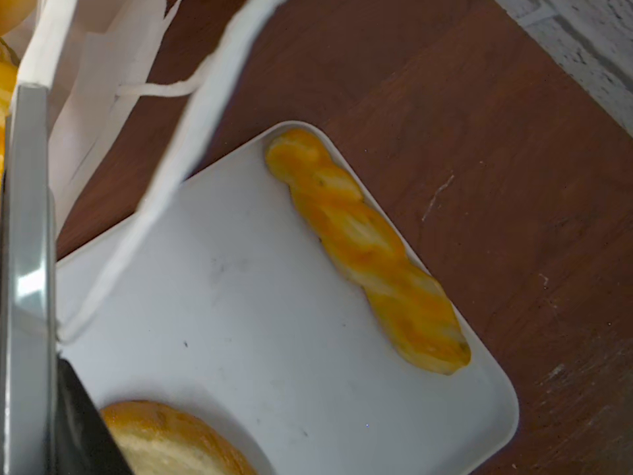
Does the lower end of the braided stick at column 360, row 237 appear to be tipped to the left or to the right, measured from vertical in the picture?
to the right
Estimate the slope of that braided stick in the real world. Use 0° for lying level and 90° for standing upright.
3°
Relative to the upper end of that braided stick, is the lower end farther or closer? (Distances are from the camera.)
farther
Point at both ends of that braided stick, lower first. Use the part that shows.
column 459, row 372 and column 283, row 132
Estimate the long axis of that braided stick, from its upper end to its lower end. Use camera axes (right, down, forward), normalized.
[0.49, 0.85, 0.21]
